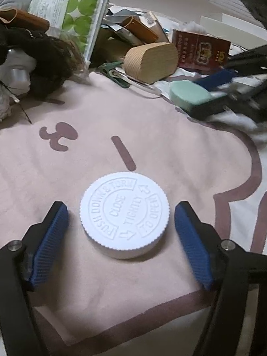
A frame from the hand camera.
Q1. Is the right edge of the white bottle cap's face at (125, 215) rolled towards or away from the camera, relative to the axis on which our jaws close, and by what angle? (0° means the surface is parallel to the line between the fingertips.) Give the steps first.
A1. Normal (right, down, forward): x=0.04, y=-0.53, z=-0.85
Line between the fingertips: x=1.00, y=0.00, z=0.08
Result: Towards the camera by 2 degrees.

